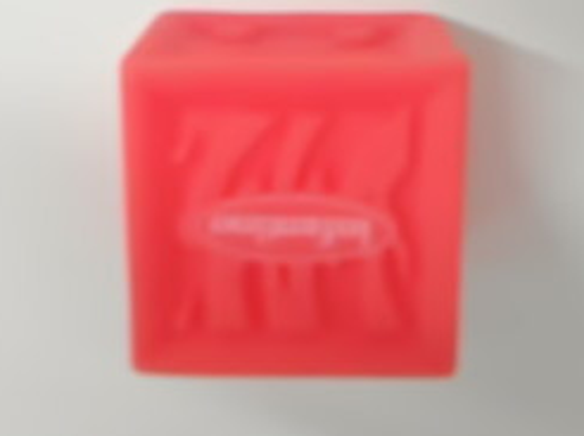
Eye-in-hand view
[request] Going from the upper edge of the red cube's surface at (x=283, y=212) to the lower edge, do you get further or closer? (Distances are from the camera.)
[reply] Further.
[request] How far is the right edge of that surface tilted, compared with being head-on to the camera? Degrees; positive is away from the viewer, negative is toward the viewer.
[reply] 0
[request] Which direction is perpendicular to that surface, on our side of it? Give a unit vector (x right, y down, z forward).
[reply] (0.00, 0.24, -0.97)
